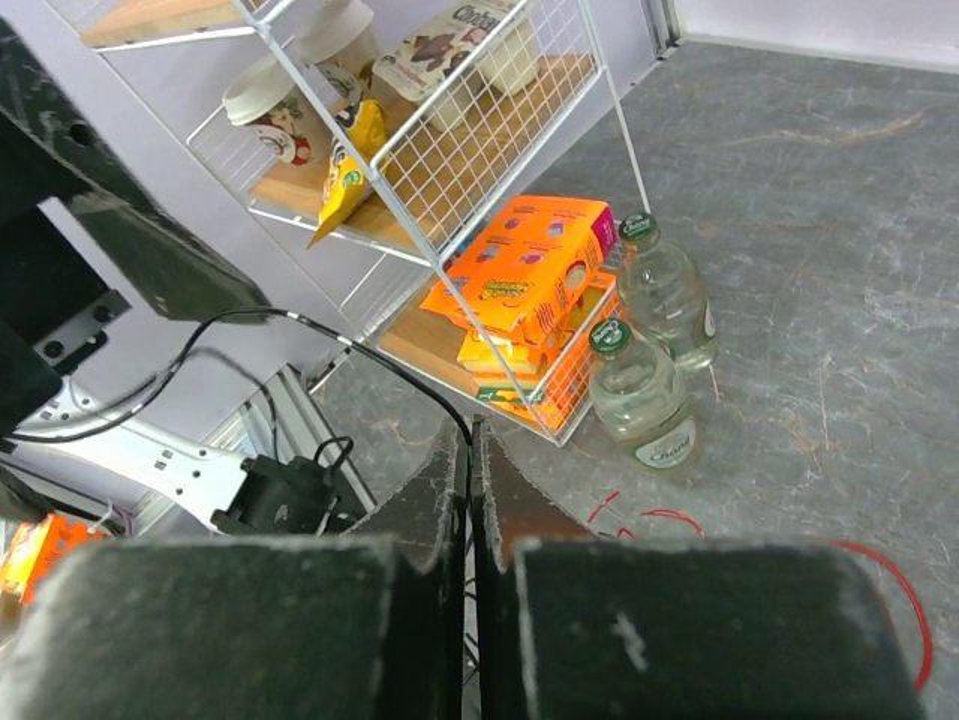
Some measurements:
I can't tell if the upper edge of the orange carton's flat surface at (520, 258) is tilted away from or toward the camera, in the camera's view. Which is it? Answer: Away from the camera
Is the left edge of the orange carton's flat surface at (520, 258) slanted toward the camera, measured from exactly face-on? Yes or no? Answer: No
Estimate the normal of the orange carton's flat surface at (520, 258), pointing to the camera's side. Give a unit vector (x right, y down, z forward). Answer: x=-0.37, y=-0.62, z=-0.69
